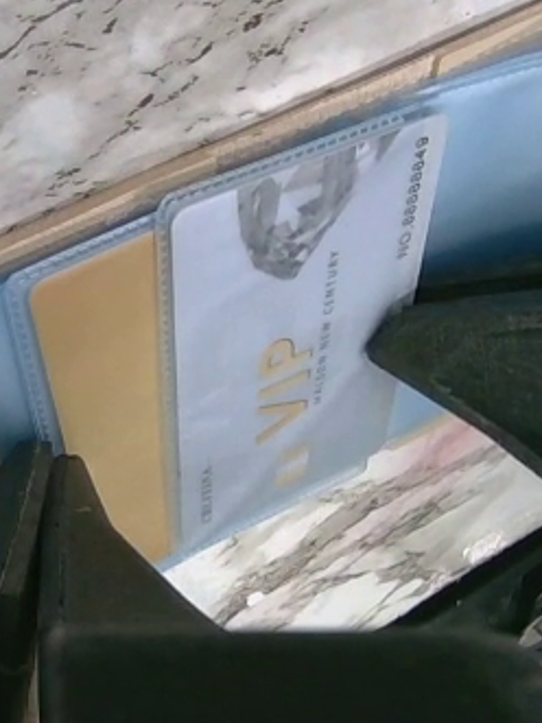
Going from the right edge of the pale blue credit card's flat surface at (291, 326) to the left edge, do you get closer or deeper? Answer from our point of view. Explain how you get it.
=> Normal (right, down, forward): [0.56, 0.58, -0.59]
Result: Closer
